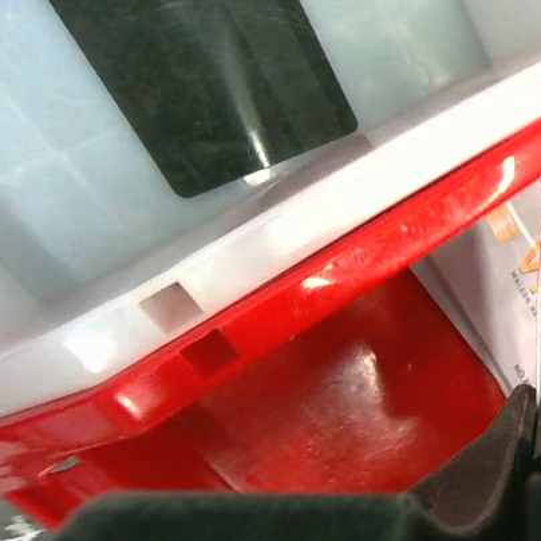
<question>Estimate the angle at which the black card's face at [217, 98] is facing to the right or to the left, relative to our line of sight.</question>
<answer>0°</answer>
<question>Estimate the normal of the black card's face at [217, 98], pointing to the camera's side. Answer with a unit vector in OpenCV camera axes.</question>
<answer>x=0.06, y=0.10, z=-0.99</answer>
